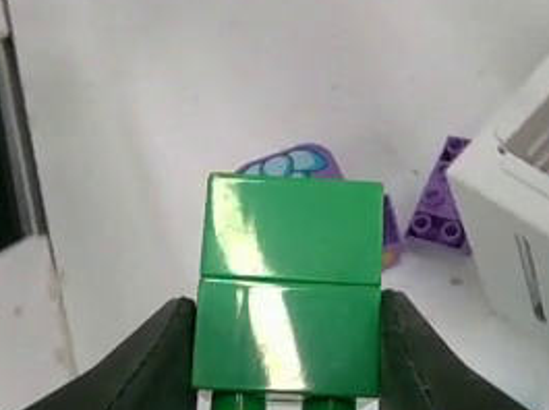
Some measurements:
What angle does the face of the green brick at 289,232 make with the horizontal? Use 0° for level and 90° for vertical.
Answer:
23 deg
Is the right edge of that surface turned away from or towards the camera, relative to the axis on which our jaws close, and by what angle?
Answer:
2 deg away from the camera
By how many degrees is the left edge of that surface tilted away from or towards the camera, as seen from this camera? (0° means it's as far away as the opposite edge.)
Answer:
1 deg away from the camera
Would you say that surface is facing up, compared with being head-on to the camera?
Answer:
yes
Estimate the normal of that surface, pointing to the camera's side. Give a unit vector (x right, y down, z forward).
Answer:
x=-0.03, y=-0.32, z=-0.95
